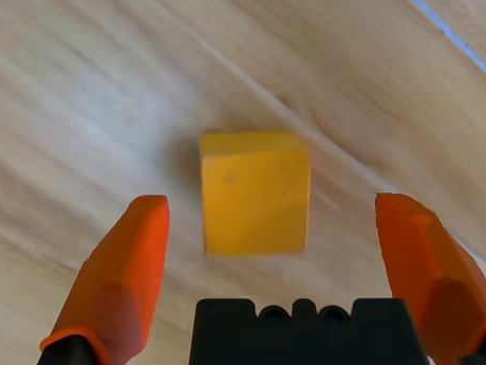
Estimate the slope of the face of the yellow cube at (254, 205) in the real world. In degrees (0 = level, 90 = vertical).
2°

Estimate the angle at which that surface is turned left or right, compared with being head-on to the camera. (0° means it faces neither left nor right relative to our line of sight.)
right by 6°

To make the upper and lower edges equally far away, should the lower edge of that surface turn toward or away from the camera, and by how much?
turn it toward the camera by 23°

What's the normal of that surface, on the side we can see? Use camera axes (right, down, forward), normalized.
(0.07, 0.34, -0.94)

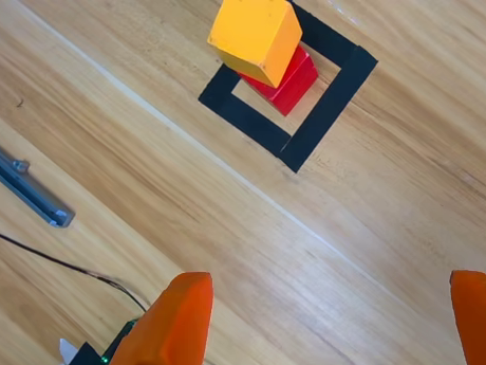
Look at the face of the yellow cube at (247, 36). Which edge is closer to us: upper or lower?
lower

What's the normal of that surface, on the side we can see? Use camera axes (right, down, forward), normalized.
(-0.35, -0.10, -0.93)

